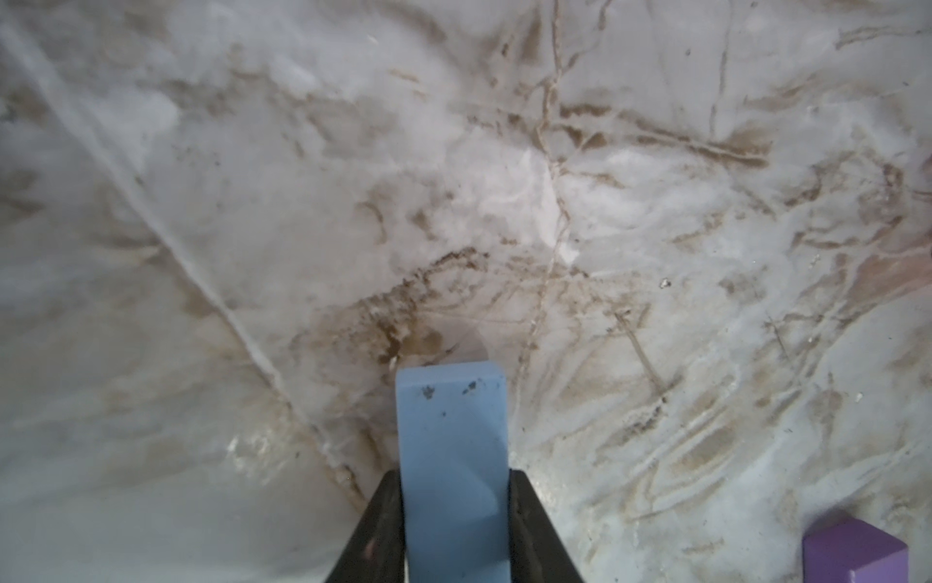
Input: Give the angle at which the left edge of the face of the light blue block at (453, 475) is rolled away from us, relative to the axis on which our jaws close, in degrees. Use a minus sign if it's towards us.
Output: -7
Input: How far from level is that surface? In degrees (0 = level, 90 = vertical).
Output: 5 degrees
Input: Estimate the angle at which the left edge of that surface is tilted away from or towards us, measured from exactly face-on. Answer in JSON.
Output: {"direction": "towards", "degrees": 7}
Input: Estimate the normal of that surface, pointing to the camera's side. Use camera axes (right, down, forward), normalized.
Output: x=0.14, y=-0.01, z=-0.99
